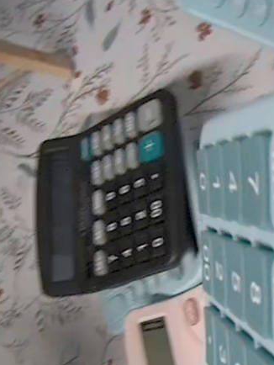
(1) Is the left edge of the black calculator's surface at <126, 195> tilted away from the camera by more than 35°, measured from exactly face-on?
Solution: yes
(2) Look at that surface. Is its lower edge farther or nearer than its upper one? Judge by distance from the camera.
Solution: nearer
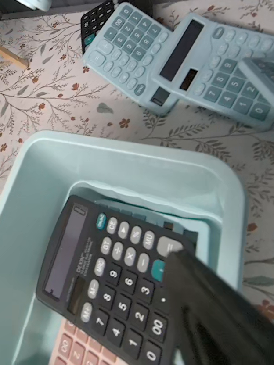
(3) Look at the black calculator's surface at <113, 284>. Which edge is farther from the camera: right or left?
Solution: left
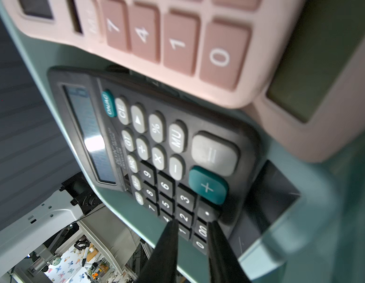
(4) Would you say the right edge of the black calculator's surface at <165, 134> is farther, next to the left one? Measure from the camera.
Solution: no
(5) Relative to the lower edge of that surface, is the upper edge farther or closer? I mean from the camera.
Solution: closer
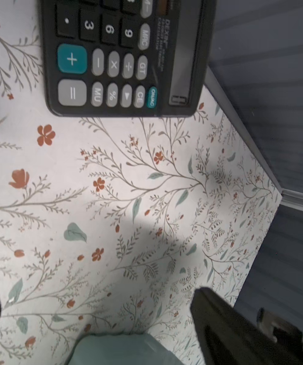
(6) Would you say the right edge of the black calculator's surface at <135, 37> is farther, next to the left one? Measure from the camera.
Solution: yes
